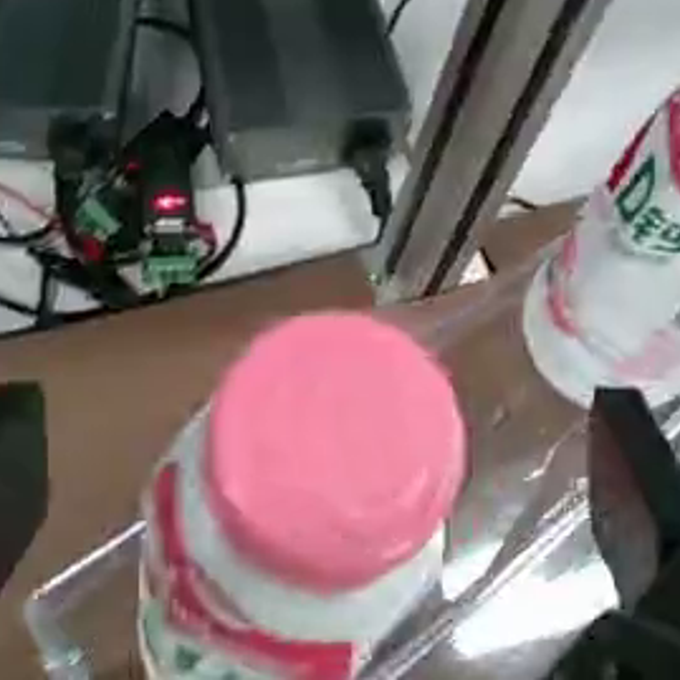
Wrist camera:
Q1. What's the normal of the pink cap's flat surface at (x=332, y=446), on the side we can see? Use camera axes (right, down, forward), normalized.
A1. (0.16, -0.33, -0.93)

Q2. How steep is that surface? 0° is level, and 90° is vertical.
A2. 3 degrees

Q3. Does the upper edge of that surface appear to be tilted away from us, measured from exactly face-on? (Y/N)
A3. Y

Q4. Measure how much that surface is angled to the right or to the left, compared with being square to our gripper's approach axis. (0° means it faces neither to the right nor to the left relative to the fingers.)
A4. right by 16 degrees

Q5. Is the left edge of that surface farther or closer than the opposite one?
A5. closer

